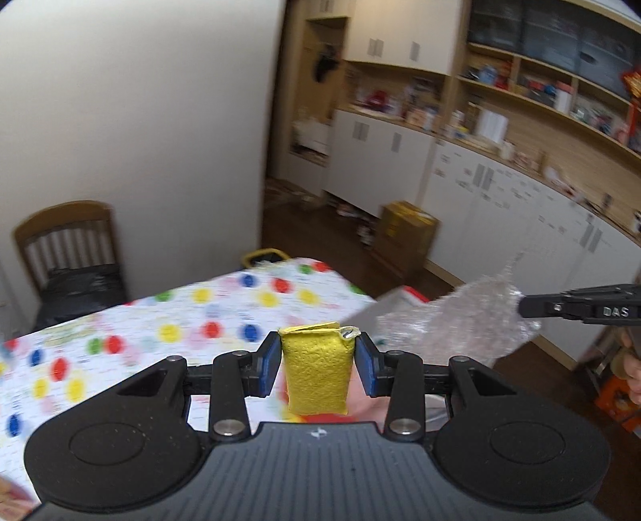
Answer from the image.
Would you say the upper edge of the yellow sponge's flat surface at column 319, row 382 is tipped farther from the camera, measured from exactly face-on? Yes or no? No.
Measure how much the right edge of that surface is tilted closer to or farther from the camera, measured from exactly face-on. 3 deg closer.
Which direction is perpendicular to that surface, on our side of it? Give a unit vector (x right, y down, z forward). x=-0.04, y=0.13, z=-0.99
